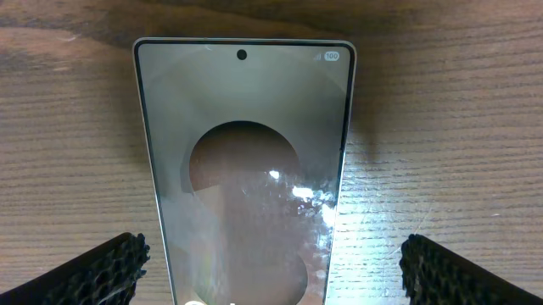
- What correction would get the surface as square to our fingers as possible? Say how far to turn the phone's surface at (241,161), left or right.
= 0 degrees
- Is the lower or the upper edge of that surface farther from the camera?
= lower
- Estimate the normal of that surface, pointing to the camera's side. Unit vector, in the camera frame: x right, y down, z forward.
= (-0.01, 0.36, -0.93)
